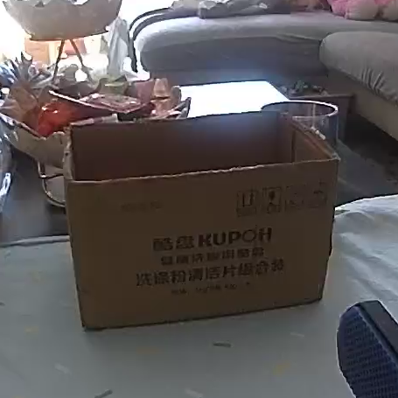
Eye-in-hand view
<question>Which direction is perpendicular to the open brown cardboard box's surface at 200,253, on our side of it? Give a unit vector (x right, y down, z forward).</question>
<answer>(0.19, 0.45, -0.87)</answer>
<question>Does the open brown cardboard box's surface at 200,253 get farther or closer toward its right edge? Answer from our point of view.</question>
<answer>Farther.</answer>
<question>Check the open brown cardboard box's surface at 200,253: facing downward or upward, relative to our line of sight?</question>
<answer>Down.</answer>
